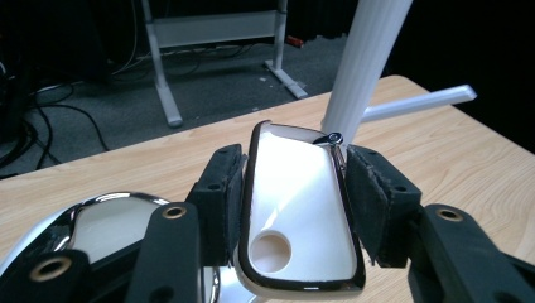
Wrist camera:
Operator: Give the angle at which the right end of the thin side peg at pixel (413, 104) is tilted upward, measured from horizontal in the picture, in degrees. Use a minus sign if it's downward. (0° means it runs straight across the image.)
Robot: 13
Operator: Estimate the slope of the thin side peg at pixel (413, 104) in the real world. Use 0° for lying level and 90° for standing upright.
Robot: 33°
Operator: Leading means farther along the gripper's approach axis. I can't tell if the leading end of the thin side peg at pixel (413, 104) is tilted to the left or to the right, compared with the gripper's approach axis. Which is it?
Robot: left
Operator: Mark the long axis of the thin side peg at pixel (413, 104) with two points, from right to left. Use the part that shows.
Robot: (475, 90) and (361, 116)
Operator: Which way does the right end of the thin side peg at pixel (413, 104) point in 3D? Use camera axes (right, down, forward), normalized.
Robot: x=0.83, y=-0.16, z=-0.53
